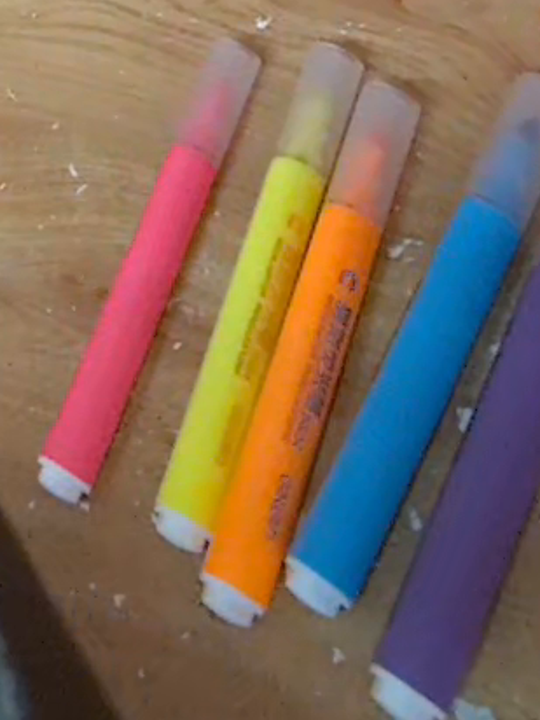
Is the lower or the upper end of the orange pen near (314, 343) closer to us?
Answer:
lower
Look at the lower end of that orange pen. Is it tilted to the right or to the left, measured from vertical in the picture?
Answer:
left
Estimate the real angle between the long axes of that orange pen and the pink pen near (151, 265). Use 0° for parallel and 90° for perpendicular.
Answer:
2 degrees
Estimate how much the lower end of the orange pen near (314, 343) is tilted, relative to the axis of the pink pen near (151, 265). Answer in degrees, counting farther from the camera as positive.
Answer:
-2
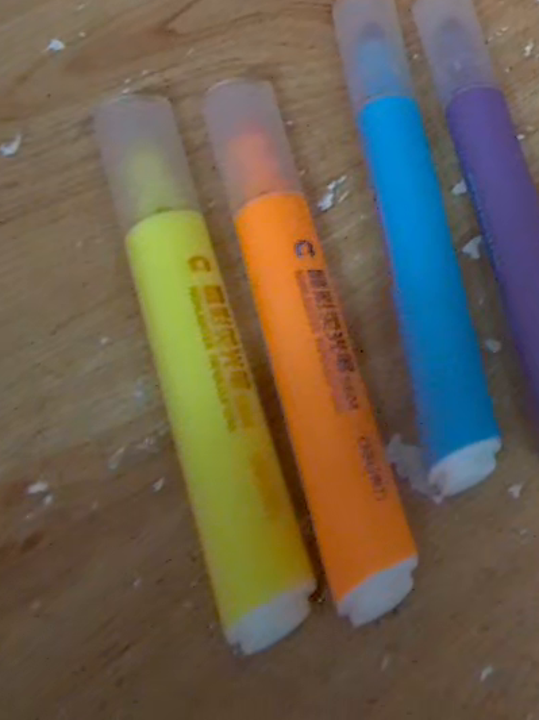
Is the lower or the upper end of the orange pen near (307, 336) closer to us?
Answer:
lower
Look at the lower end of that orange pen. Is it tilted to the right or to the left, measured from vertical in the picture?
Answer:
right
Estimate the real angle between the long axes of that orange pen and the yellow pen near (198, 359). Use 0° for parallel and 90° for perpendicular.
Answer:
2 degrees
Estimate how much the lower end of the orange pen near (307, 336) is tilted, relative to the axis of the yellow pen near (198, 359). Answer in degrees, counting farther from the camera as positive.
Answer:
1
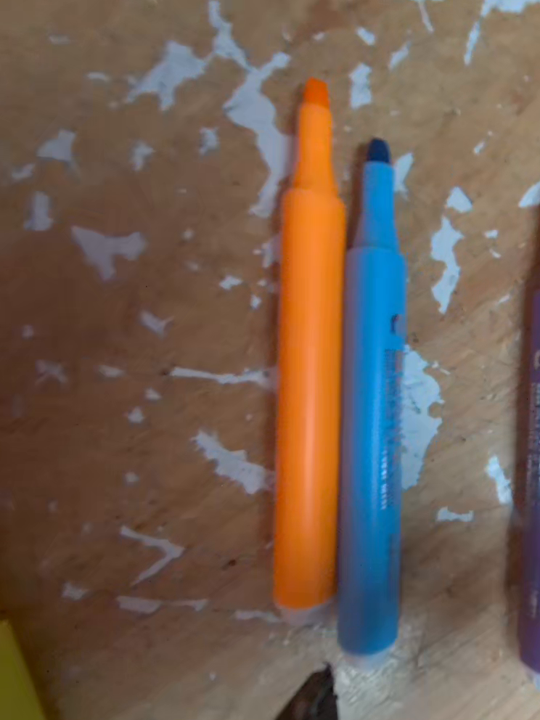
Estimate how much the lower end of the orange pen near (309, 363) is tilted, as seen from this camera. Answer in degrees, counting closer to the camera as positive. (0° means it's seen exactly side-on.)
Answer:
3
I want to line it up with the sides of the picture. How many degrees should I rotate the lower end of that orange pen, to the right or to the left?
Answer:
turn it 1 degree right
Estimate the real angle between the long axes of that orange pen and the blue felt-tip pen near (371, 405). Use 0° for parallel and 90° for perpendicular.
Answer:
0 degrees
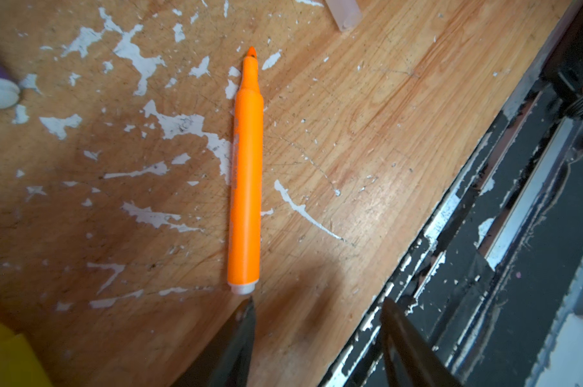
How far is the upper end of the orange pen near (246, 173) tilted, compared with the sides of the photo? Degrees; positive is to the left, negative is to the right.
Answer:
-2
